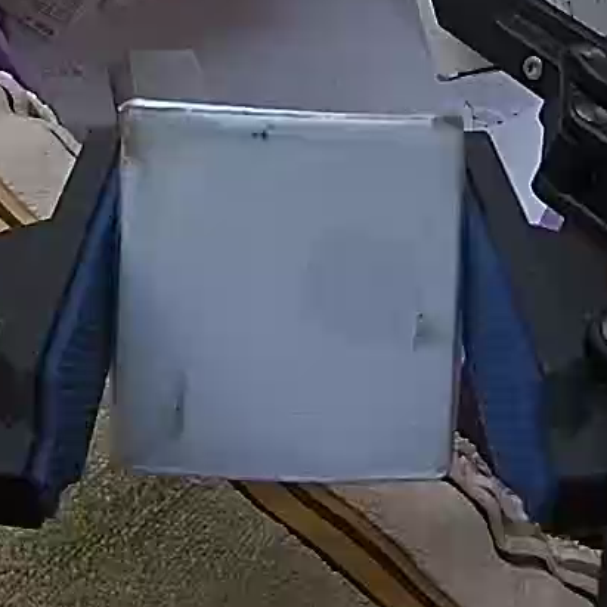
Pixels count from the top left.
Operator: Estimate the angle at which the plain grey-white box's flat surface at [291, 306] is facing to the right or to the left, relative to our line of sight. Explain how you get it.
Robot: Normal (right, down, forward): x=0.14, y=0.10, z=-0.98
Result: to the right by 8 degrees
